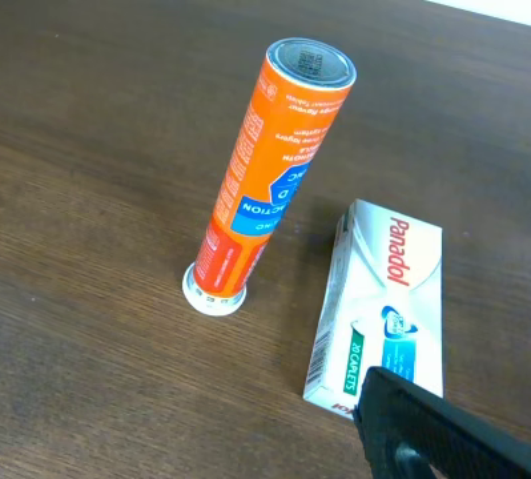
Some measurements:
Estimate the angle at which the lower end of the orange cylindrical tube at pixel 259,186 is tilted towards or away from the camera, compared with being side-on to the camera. Away by 49°.
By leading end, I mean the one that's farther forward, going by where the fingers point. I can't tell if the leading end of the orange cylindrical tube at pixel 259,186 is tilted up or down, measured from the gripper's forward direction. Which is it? Down.
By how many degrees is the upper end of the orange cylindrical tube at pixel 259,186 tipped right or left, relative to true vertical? 0°.
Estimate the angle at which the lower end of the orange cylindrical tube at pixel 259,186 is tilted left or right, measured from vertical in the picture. Left by 24°.
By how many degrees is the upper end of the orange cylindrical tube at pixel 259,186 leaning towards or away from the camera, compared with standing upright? 0°.
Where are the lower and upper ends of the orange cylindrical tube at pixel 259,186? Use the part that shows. 203,312 and 321,43
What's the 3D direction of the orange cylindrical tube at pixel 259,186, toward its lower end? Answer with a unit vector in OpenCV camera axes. x=-0.30, y=0.58, z=0.75
